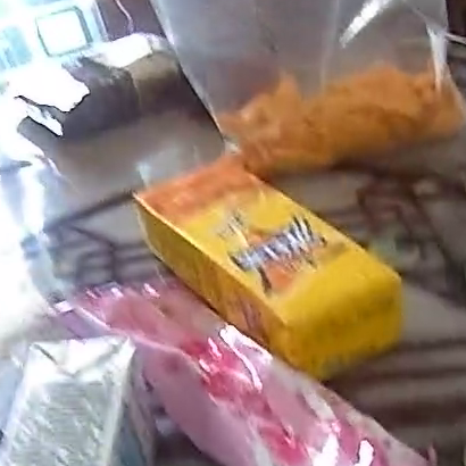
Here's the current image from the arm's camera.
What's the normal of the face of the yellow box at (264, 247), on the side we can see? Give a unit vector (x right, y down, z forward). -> x=-0.14, y=-0.82, z=-0.55
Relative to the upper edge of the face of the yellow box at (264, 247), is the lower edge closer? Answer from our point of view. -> Yes
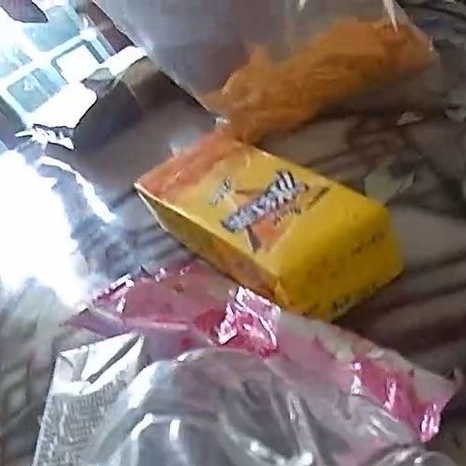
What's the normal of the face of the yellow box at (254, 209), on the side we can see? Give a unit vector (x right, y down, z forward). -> x=-0.38, y=-0.73, z=-0.57
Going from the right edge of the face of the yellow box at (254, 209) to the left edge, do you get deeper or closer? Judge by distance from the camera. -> Deeper
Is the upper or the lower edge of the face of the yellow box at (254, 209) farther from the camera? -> The upper edge
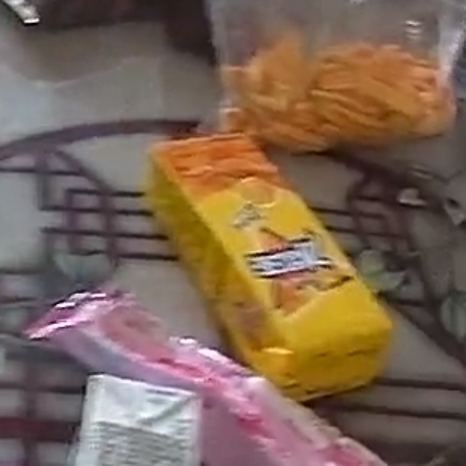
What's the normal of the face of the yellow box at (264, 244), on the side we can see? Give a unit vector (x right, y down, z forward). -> x=0.20, y=-0.76, z=-0.62
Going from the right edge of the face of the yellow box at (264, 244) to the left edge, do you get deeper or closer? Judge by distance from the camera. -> Closer
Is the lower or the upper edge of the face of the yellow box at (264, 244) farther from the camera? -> The upper edge
